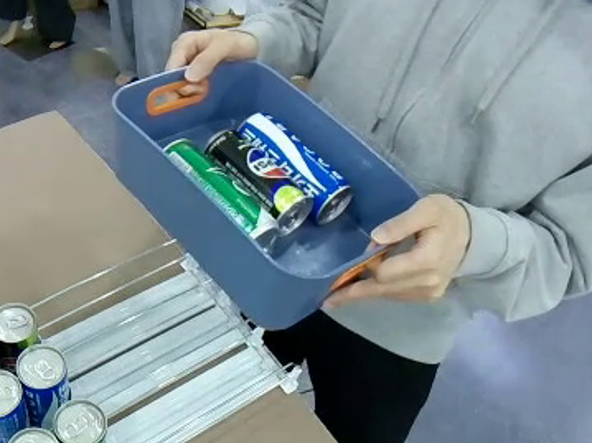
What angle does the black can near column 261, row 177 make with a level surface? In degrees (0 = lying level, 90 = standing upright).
1 deg
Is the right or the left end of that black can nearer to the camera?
right
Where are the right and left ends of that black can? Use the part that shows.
column 306, row 219 and column 215, row 136
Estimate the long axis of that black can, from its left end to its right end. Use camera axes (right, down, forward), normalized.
[0.67, 0.66, -0.35]
